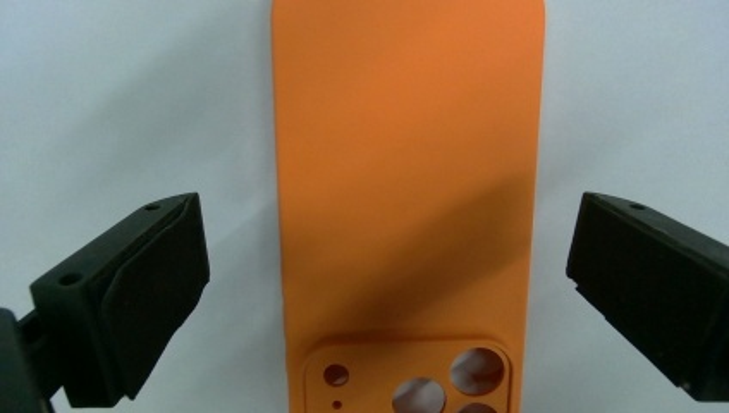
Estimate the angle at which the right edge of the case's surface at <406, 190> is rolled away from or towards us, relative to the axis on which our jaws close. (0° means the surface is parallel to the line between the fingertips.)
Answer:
away from us by 1°
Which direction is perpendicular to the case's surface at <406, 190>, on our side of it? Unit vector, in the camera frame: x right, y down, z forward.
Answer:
x=0.02, y=0.18, z=-0.98
